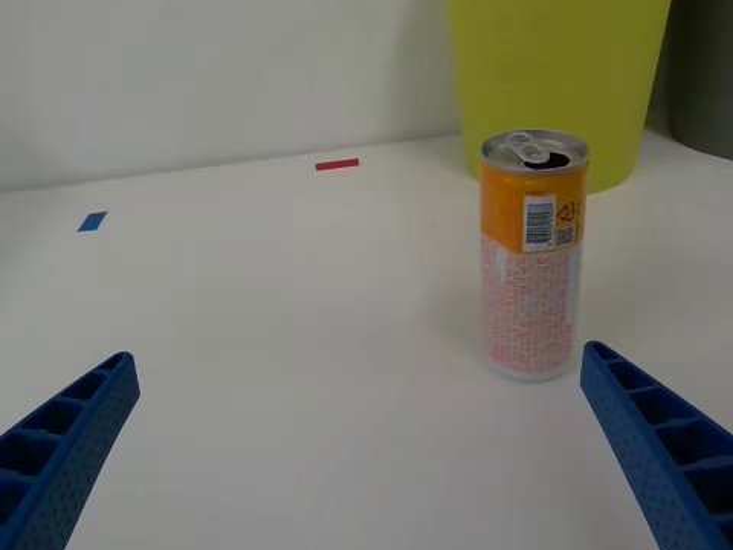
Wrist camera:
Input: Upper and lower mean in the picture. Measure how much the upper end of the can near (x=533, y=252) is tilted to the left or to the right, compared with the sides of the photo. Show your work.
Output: Ends: upper (x=535, y=130); lower (x=530, y=379)
Result: 1 deg to the right.
